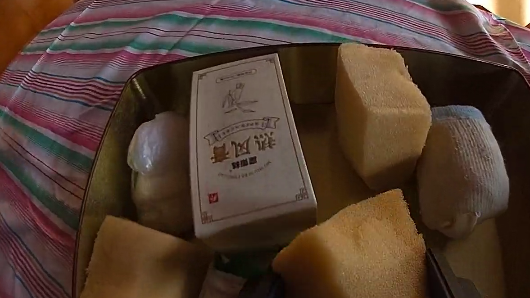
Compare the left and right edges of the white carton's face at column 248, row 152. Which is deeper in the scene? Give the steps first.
Normal (right, down, forward): x=-0.16, y=-0.52, z=-0.84
Result: Left

